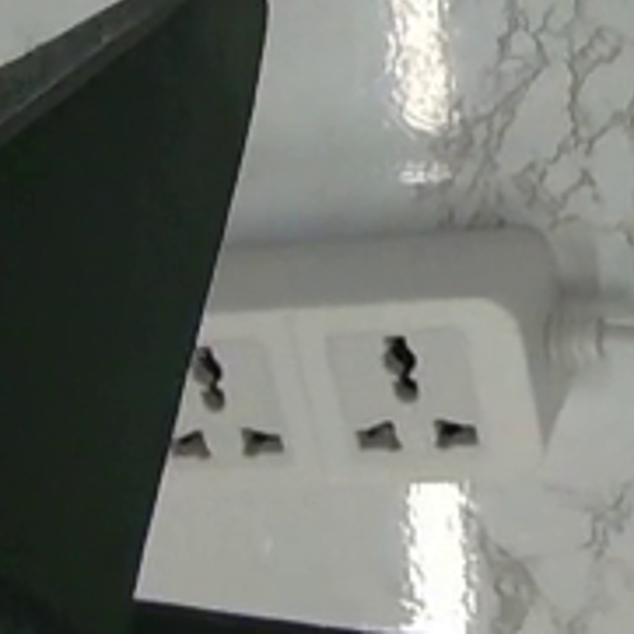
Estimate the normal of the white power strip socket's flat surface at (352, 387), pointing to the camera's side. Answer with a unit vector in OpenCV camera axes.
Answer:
(-0.36, 0.50, -0.79)
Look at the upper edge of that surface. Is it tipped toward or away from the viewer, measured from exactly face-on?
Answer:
toward
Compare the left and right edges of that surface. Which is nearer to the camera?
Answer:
right
